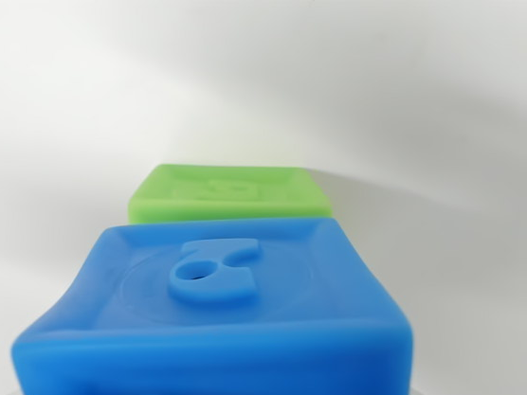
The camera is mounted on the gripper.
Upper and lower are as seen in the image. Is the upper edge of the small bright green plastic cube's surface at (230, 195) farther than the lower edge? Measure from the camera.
yep
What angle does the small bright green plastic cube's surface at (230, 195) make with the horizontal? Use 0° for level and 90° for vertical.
87°
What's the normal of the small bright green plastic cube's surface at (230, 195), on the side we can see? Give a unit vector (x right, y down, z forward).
(0.06, -0.96, -0.26)
